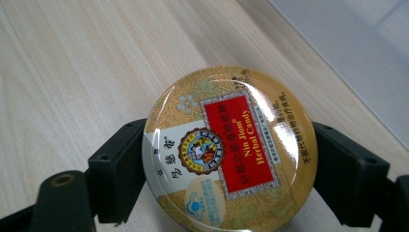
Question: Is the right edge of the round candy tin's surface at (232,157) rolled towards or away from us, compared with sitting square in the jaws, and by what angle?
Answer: 0 deg

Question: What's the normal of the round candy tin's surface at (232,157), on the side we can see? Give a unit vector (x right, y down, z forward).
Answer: x=0.00, y=-0.28, z=-0.96

